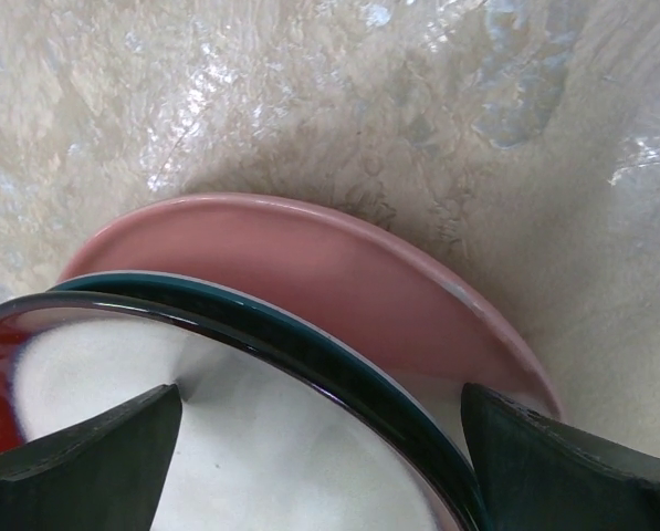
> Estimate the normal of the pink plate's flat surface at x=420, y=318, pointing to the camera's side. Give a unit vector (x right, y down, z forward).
x=-0.08, y=0.23, z=-0.97
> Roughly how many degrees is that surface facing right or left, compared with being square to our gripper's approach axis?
left by 7 deg
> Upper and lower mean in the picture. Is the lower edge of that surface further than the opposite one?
yes
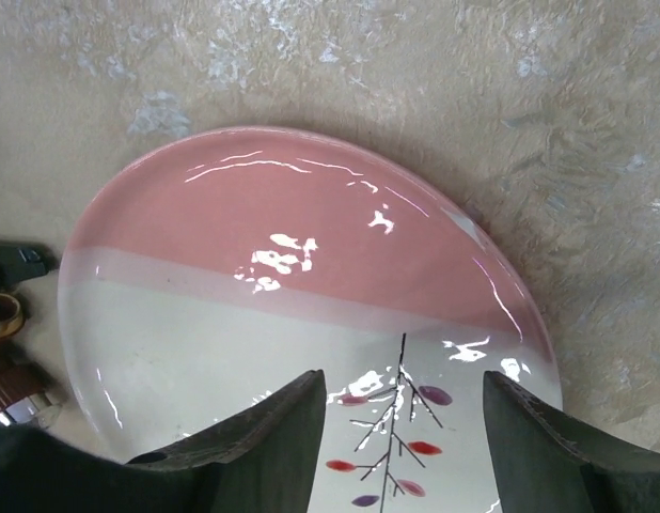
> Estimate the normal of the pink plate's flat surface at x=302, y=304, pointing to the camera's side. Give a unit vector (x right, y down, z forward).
x=-0.40, y=0.35, z=-0.85
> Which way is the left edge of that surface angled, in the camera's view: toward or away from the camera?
away
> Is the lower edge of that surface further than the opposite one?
yes
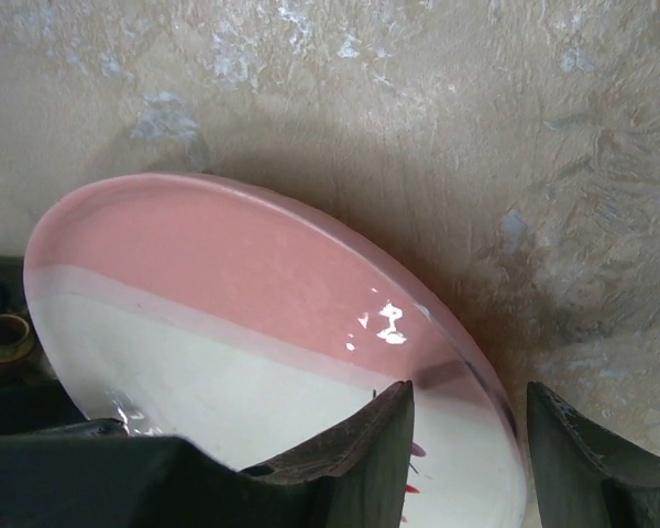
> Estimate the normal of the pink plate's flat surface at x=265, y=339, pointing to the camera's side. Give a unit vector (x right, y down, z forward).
x=-0.52, y=0.47, z=-0.71
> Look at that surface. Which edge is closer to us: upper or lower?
upper
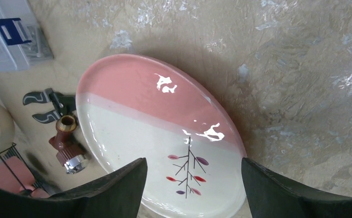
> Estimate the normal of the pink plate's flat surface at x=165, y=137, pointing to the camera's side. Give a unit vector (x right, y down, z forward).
x=-0.52, y=0.45, z=-0.73
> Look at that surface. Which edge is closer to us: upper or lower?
upper
